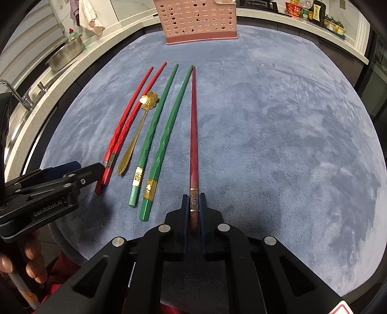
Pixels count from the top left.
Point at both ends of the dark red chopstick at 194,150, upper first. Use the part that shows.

194,66 and 194,234

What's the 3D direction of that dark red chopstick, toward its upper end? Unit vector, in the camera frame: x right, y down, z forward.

(0.00, -0.88, 0.47)

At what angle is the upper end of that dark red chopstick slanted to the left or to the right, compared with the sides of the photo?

0 deg

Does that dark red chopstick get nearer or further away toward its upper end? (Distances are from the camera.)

further away

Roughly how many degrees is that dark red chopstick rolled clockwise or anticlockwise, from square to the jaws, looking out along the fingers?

0 deg

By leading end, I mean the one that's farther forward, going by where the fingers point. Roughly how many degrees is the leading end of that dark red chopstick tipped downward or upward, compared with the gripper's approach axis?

up by 49 deg

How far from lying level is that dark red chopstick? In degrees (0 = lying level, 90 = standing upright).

1 deg

